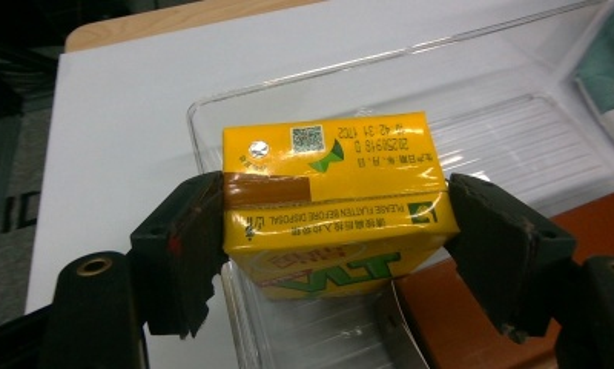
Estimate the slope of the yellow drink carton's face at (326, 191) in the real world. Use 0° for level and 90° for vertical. 10°
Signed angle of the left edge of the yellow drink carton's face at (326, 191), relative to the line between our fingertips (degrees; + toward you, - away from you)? -2
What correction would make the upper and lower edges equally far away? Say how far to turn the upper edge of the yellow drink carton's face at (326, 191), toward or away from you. turn it toward me by 19°
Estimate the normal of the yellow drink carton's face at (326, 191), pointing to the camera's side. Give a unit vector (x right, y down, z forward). [-0.02, -0.35, -0.94]
